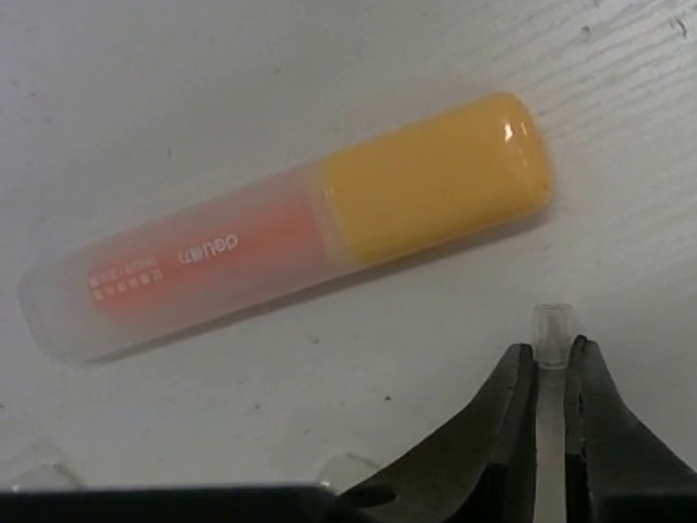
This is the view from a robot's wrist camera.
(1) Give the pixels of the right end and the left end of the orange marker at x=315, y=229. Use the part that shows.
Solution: x=546, y=144 and x=32, y=333
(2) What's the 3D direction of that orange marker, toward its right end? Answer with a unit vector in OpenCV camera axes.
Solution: x=0.83, y=-0.31, z=-0.47
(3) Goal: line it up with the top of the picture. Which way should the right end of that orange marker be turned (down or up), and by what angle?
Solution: Turn it down by 20°
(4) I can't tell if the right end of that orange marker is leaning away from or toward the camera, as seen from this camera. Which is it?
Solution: Toward the camera
